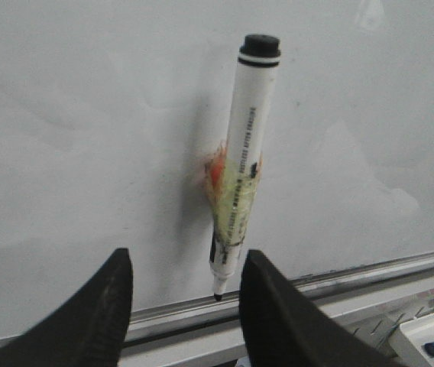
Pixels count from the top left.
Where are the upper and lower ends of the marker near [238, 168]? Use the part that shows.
[261, 34] and [216, 299]

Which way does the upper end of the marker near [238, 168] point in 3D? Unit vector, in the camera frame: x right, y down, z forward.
(0.11, -0.82, -0.56)

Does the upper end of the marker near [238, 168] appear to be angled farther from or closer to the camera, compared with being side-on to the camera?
Closer

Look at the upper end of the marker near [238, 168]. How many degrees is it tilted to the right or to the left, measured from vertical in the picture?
10 deg right

